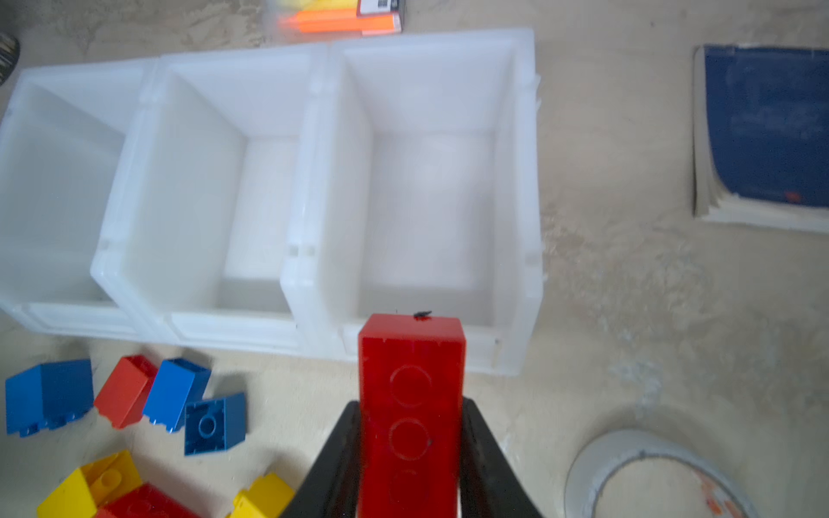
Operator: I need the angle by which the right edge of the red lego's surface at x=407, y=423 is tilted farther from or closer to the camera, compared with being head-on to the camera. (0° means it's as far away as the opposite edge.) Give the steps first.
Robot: Normal (right, down, forward): x=-0.04, y=0.11, z=-0.99
Result: 4° closer
